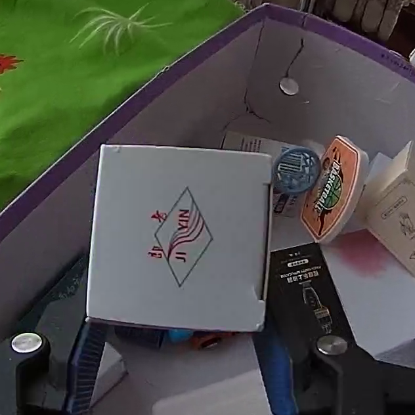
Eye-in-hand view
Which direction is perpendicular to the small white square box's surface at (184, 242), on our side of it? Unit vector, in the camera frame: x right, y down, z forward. [0.04, -0.13, -0.99]
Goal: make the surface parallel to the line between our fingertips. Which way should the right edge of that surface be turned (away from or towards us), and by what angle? turn it away from us by 3°
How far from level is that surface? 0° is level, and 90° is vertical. 24°
